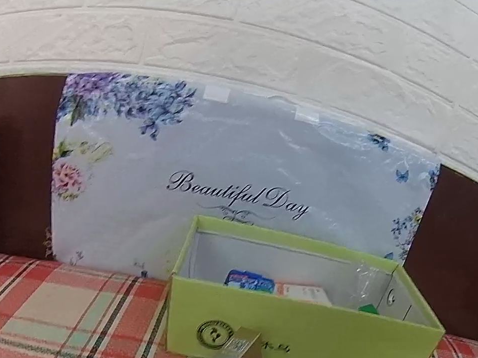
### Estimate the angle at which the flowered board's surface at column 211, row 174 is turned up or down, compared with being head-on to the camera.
11 deg down

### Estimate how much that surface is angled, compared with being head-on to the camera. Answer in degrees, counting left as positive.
5

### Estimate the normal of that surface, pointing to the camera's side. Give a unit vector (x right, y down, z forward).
[-0.01, 0.20, -0.98]

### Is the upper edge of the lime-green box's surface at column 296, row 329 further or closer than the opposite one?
closer

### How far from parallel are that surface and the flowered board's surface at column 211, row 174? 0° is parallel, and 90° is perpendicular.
4 deg

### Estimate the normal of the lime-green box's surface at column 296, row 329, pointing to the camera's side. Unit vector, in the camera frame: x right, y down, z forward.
[-0.04, 0.26, -0.97]

